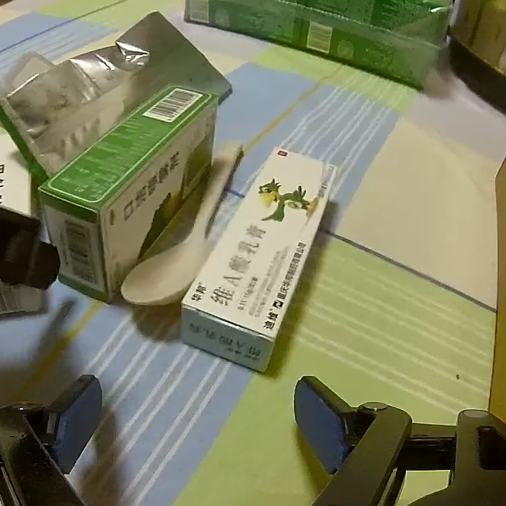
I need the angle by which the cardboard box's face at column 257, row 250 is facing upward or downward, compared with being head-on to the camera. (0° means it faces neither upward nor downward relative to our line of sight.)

44 degrees upward

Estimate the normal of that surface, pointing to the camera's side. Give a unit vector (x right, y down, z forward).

[0.15, -0.68, -0.72]

